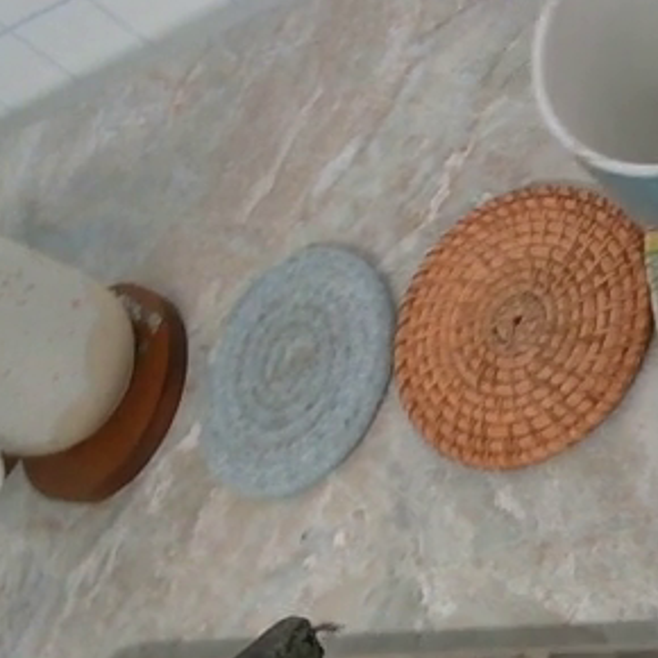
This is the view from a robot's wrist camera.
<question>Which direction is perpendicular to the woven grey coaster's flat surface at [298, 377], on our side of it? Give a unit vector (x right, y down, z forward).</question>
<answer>[-0.66, -0.34, -0.66]</answer>
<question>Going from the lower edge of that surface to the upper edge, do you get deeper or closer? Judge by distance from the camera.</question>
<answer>Deeper.</answer>
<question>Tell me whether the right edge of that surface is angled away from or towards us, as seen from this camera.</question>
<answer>Towards.</answer>
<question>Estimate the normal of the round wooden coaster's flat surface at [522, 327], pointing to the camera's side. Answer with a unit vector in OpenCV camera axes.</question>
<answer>[-0.67, -0.33, -0.66]</answer>
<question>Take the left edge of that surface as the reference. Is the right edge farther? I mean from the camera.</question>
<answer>No.</answer>
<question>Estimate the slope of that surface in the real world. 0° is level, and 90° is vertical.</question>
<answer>1°.</answer>
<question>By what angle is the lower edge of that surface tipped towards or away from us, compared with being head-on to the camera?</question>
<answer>23° towards.</answer>
